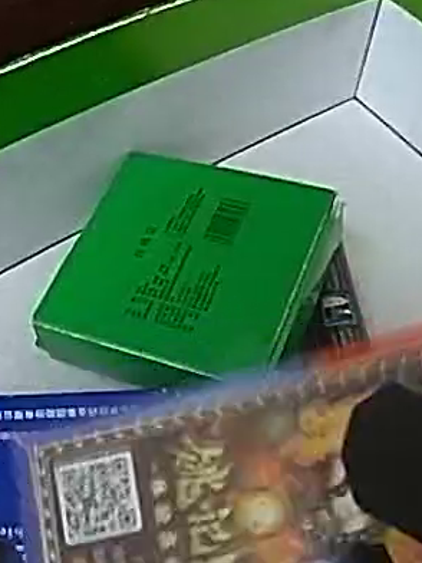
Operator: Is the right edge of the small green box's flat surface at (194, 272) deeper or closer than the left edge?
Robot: Closer
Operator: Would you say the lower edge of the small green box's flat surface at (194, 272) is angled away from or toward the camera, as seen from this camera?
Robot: Toward the camera
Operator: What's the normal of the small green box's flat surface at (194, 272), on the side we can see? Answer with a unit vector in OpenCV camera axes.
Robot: [-0.11, -0.56, -0.82]
